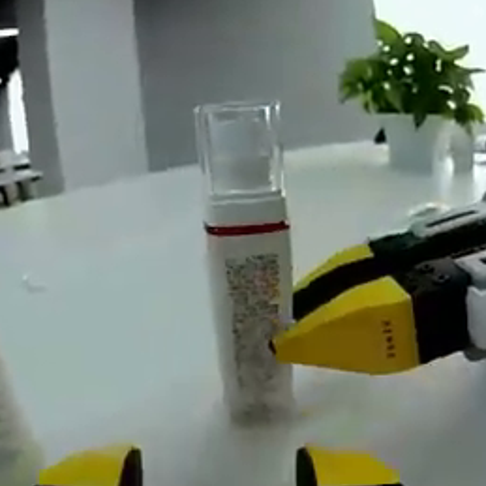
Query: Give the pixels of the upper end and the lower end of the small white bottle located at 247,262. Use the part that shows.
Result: 236,102 and 254,422
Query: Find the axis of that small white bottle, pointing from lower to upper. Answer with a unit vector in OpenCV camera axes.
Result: x=-0.06, y=-0.96, z=-0.27
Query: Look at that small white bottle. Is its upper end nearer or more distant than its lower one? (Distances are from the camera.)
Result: Nearer
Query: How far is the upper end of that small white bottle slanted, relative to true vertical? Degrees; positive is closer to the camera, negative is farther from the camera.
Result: -2
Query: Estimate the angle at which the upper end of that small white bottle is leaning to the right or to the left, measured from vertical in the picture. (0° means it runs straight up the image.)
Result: 3 deg left
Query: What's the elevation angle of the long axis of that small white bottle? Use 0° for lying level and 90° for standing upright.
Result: 88 deg
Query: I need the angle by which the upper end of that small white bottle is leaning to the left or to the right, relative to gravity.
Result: 1 deg right
